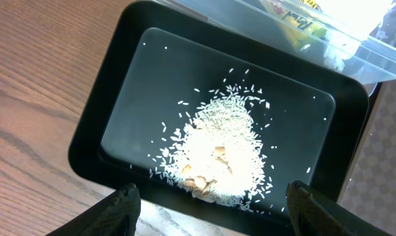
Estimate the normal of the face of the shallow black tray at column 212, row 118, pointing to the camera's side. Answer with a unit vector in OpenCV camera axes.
(-0.01, -0.03, -1.00)

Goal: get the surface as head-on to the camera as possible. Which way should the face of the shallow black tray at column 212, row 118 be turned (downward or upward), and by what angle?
Turn it downward by 2 deg

